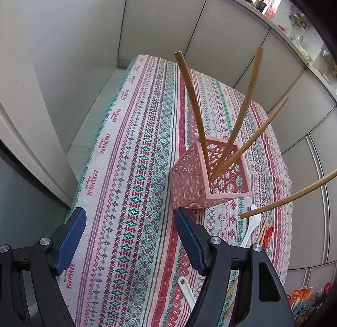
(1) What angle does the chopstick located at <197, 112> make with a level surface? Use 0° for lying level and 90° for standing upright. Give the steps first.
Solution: Ends: upper <176, 51>; lower <208, 176>
Axis, lower to upper (right, down, forward): x=-0.27, y=-0.73, z=-0.63
Up: x=0.36, y=-0.44, z=-0.82
Result: 48°
